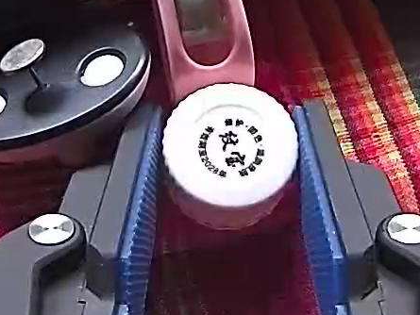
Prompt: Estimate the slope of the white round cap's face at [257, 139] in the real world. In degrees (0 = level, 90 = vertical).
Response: 1°

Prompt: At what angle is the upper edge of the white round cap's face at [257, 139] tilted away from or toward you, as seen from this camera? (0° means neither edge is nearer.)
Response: away by 21°

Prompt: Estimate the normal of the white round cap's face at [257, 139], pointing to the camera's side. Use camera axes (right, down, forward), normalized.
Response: [0.05, -0.33, -0.94]

